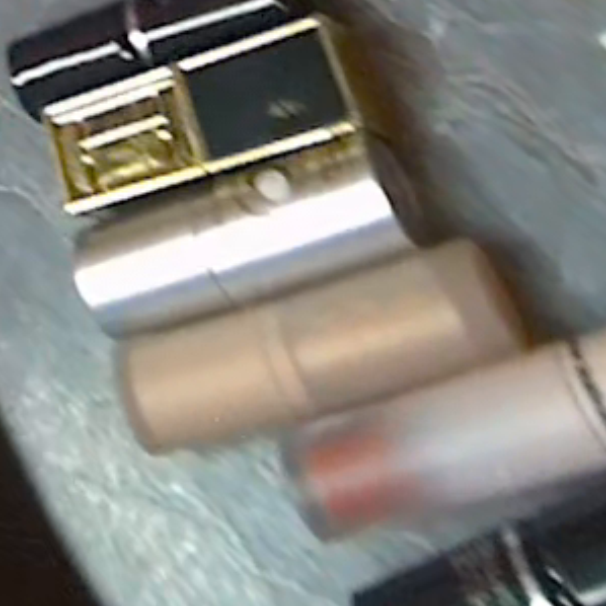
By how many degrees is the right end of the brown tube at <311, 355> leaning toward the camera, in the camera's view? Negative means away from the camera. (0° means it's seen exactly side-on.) 17
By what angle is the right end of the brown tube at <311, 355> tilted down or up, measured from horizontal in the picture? 19° up
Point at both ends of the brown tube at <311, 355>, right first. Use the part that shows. <505, 291> and <128, 417>
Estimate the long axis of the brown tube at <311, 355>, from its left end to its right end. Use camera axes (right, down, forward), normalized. (0.89, -0.37, -0.28)
